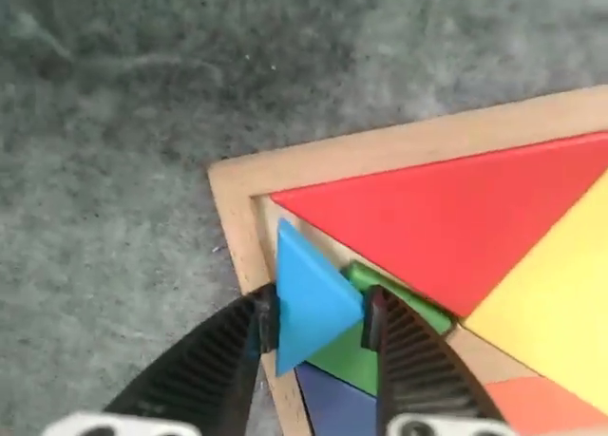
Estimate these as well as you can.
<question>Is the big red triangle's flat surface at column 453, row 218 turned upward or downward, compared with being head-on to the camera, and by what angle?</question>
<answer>Downward by 26 deg</answer>
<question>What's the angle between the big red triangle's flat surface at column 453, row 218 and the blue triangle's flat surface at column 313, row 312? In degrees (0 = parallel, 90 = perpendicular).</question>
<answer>14 deg</answer>
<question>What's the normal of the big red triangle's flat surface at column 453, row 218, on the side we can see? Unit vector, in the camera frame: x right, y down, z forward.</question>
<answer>(0.07, 0.41, -0.91)</answer>
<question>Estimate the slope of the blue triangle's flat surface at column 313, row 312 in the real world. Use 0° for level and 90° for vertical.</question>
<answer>16 deg</answer>
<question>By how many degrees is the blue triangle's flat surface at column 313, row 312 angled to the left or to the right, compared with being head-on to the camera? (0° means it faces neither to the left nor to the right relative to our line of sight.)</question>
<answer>To the left by 9 deg</answer>
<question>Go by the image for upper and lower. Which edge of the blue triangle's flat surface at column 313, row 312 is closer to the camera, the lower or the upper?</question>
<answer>The upper edge</answer>
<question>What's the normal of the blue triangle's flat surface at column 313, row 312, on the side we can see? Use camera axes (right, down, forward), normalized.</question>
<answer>(-0.16, 0.32, -0.94)</answer>
